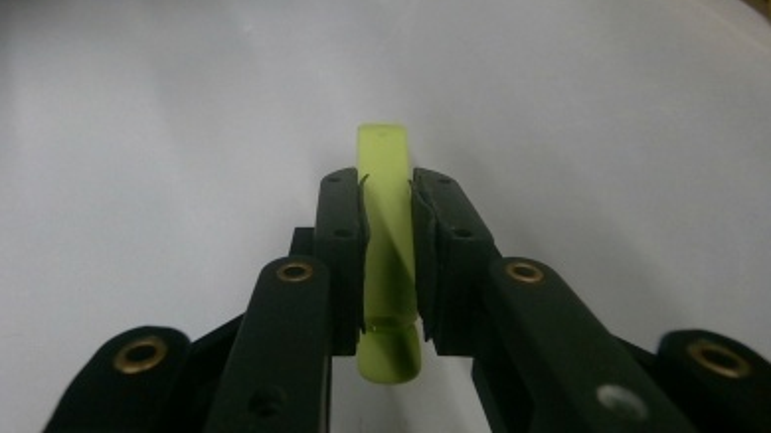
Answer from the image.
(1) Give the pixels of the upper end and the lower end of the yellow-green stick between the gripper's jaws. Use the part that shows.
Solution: (384, 123) and (395, 382)
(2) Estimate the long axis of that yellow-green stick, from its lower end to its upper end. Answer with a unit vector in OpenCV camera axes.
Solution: [-0.03, -0.94, 0.34]
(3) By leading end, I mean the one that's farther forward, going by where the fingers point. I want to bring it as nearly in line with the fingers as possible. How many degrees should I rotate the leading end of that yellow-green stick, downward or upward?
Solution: Turn it 49° downward
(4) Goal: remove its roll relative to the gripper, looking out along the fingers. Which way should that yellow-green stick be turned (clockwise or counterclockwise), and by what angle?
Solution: Turn it 1° clockwise
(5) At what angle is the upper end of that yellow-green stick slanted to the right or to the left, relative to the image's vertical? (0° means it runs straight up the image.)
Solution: 2° to the left
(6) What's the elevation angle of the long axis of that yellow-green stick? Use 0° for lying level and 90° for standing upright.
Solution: 6°
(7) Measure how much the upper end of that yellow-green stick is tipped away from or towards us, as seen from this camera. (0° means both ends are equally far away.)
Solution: 17° away from us
